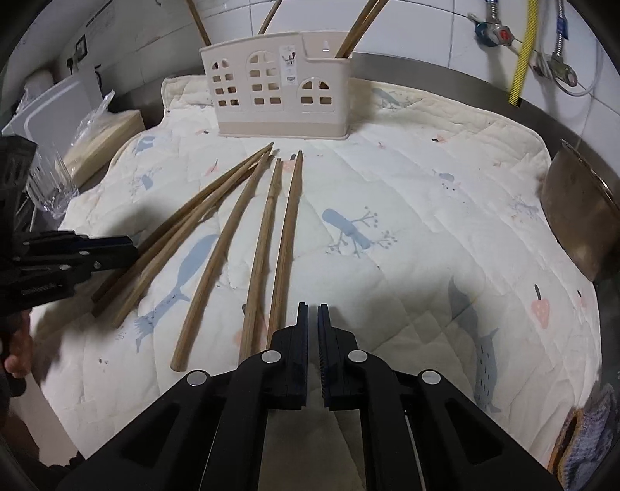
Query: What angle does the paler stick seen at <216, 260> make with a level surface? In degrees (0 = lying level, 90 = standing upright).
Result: 1°
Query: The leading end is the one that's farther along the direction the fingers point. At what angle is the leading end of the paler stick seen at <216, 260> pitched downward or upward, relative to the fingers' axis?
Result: 37° upward
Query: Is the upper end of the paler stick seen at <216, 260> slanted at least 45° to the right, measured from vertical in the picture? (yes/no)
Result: no
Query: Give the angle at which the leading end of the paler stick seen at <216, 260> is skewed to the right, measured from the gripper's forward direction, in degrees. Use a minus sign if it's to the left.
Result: 9
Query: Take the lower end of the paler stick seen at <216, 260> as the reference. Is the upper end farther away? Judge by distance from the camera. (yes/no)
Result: yes
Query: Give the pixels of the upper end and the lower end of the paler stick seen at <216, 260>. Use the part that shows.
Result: <268, 153> and <177, 371>
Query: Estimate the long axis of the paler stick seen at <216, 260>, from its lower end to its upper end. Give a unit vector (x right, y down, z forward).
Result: (0.13, -0.77, 0.63)
